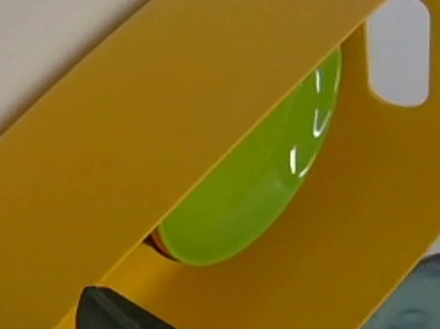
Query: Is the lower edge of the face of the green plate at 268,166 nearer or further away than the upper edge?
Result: Further away
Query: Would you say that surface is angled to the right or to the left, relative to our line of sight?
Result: Right
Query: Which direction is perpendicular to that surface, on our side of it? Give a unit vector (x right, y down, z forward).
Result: x=0.71, y=0.32, z=-0.62
